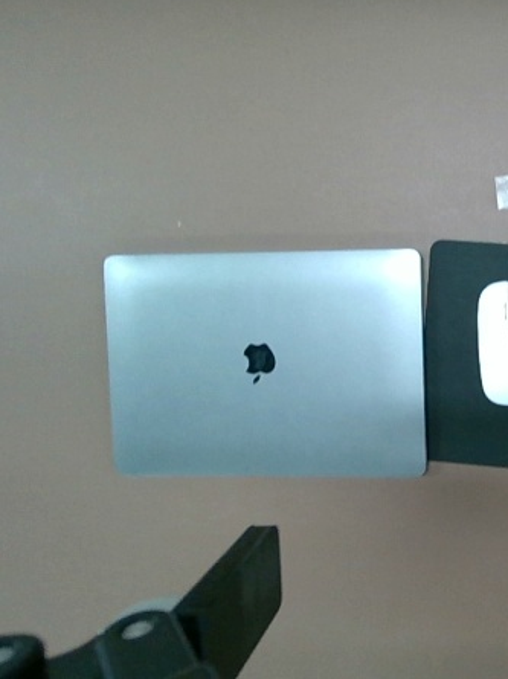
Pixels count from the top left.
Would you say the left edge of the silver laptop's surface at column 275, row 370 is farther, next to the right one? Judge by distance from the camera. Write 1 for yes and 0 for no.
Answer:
1
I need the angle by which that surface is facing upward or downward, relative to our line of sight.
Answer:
down by 10°
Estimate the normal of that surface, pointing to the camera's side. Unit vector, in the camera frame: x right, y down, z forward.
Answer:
x=-0.43, y=0.11, z=-0.90
